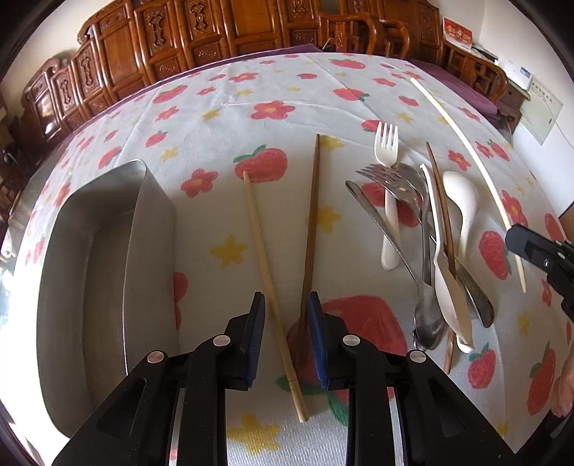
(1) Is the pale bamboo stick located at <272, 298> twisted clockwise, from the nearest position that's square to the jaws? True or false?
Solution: False
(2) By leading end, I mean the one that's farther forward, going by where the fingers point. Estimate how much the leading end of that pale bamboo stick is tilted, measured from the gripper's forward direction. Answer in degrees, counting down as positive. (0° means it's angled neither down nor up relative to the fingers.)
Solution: -46
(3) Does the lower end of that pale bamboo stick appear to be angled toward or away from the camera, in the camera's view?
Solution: Toward
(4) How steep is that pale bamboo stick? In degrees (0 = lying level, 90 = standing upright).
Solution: 0°
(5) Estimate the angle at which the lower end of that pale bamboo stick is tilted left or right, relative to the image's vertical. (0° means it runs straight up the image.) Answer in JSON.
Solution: {"direction": "right", "degrees": 13}
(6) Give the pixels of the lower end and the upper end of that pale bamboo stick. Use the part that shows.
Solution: <304, 422> and <245, 171>
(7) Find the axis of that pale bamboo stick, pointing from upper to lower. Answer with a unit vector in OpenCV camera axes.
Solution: (0.24, 0.83, -0.50)
